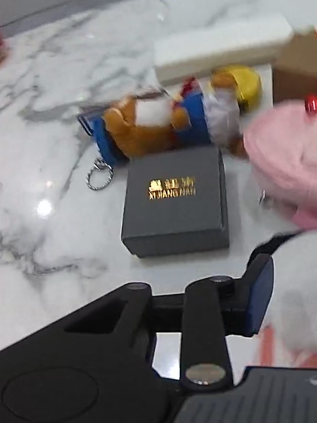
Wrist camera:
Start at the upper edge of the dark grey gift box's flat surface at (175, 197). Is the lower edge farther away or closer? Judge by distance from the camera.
Closer
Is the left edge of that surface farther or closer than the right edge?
Farther
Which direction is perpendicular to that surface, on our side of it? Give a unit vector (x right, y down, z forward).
x=-0.29, y=-0.53, z=-0.80
